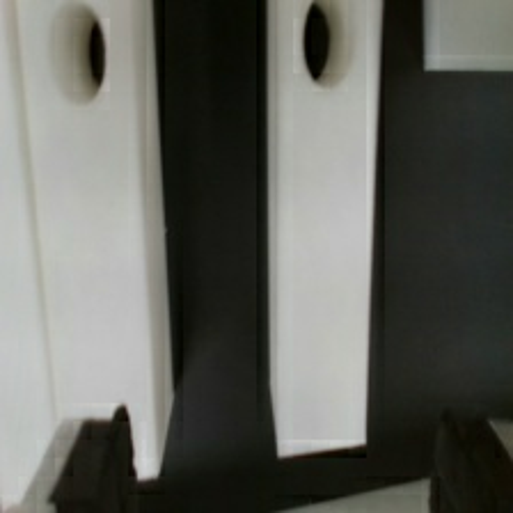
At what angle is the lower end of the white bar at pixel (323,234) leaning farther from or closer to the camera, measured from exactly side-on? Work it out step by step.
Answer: Ends: lower (316,462); upper (331,0)
Axis, upper to lower (right, down, forward): x=-0.01, y=0.97, z=0.23
Result: farther by 13°
